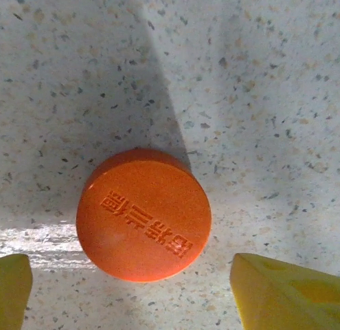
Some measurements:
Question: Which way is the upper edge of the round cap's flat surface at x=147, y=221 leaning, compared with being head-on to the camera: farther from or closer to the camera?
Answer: closer

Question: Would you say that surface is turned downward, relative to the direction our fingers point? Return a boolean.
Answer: false

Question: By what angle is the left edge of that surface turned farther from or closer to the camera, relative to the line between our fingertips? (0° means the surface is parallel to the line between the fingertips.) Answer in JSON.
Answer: {"direction": "closer", "degrees": 1}

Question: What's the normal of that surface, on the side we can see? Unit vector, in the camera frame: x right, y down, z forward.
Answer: [0.17, 0.21, -0.96]

